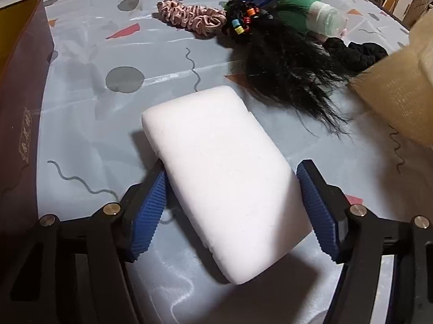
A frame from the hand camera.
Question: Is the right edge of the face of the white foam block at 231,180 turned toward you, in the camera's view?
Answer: No.

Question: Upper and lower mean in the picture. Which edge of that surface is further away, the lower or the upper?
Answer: Upper.

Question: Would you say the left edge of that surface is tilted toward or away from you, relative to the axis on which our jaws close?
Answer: Toward.

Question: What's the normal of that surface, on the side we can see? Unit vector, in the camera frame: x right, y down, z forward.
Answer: x=0.12, y=-0.33, z=-0.94

